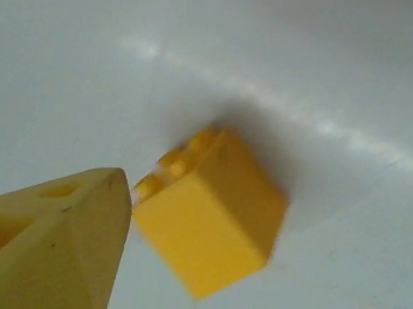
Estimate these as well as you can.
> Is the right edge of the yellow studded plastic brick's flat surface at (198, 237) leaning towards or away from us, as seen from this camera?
Towards
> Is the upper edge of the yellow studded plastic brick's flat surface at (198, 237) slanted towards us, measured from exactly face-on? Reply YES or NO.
YES
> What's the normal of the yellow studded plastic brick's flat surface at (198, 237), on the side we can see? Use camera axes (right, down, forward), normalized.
(-0.35, 0.46, -0.81)
